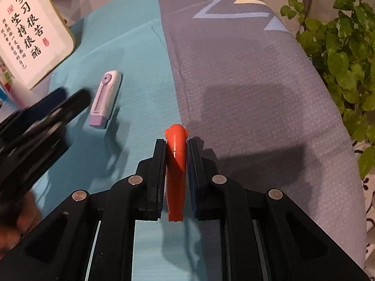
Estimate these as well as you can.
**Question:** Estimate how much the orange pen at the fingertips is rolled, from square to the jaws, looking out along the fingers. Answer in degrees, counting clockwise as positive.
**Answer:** 1

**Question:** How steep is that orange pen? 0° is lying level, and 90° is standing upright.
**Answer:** 14°

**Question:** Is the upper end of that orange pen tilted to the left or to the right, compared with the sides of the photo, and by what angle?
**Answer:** 1° right

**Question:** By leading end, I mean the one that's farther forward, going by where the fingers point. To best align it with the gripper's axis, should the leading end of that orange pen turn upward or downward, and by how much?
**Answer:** Turn it 60° down

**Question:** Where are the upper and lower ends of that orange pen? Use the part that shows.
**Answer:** (176, 124) and (175, 221)

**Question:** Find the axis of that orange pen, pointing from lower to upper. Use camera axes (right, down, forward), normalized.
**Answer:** x=0.00, y=-1.00, z=0.03

